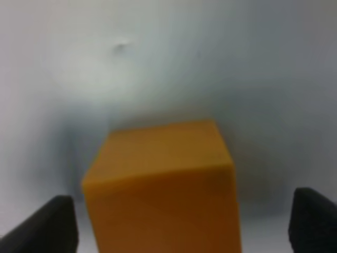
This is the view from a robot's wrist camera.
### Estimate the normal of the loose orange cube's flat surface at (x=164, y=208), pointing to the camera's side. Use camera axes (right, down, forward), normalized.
[0.04, 0.29, -0.96]

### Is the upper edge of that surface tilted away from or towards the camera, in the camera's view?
towards the camera

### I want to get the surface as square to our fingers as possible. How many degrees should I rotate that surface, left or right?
turn it left by 1 degree

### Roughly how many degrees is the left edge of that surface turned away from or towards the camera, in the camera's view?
towards the camera by 2 degrees

